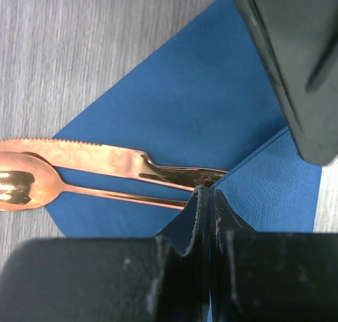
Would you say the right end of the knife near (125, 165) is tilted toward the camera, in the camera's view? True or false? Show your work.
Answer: Ends: right (223, 186); left (0, 139)
Axis, left to right (right, down, forward): (0.95, 0.20, -0.23)
Result: true
